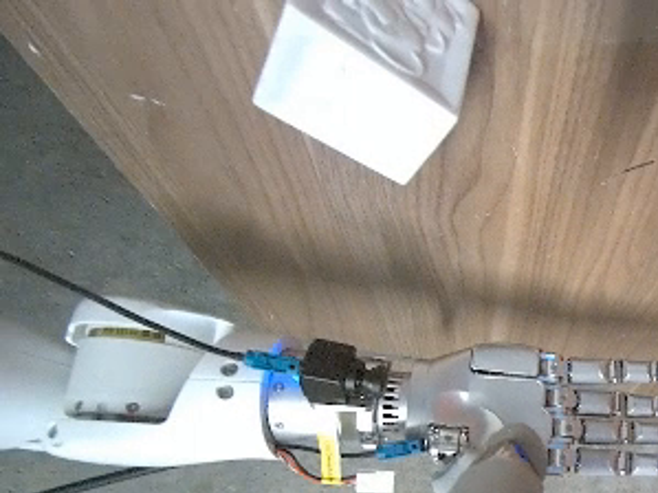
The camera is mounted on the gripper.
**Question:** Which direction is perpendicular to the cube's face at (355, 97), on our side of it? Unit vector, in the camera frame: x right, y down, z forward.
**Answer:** x=-0.23, y=0.85, z=-0.48

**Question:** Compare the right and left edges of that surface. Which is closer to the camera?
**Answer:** right

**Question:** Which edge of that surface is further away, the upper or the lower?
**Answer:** lower

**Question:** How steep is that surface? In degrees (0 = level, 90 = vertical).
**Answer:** 3°

